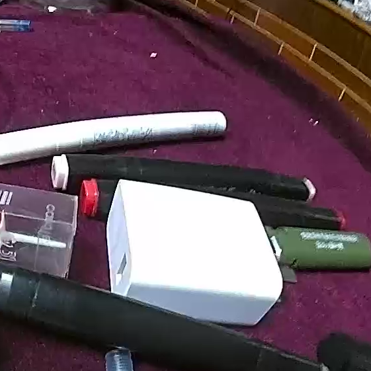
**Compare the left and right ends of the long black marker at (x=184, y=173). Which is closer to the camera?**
Left.

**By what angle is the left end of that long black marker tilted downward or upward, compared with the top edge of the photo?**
6 degrees up.

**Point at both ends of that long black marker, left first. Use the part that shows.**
(x=51, y=165) and (x=315, y=191)

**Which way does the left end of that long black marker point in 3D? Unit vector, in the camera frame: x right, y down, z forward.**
(-0.88, -0.05, -0.48)

